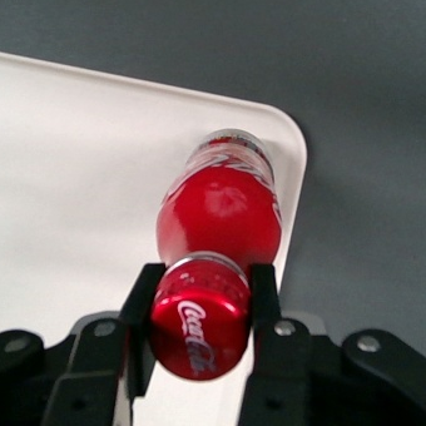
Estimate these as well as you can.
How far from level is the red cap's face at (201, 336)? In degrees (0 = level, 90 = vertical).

17 degrees.

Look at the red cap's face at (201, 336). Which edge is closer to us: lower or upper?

The upper edge.

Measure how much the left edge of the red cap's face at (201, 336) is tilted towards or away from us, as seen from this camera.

3 degrees away from us.

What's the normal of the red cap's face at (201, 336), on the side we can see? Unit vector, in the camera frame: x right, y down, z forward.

x=-0.02, y=0.44, z=-0.90

